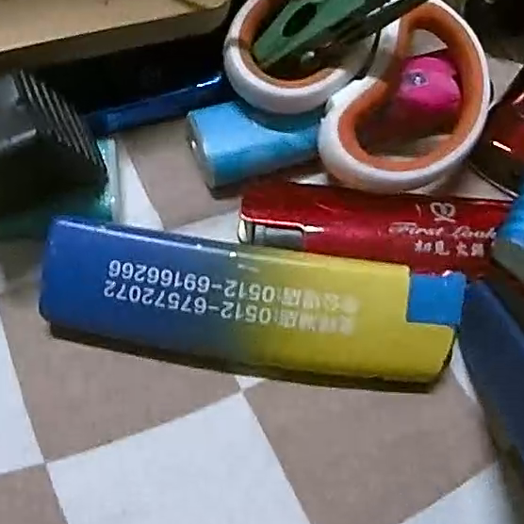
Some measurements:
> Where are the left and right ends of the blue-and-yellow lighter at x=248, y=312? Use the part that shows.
x=39, y=269 and x=458, y=337
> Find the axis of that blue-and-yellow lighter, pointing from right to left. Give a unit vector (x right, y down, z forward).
(-0.99, -0.16, -0.02)
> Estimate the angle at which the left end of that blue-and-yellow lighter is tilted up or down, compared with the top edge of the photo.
Up by 9°
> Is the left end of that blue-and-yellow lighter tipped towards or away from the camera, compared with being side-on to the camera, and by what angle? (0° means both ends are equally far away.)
Towards the camera by 1°
